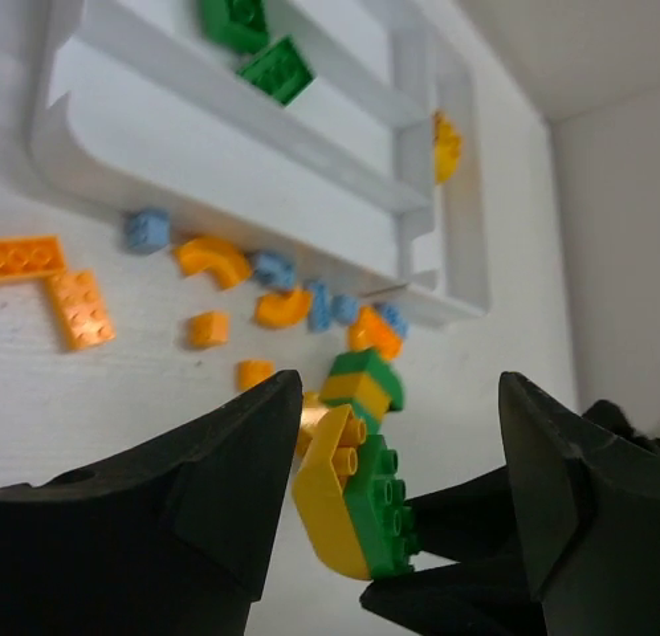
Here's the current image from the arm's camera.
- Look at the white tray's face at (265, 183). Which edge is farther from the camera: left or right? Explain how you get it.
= Normal (right, down, forward): x=0.72, y=-0.15, z=-0.68
Result: The right edge
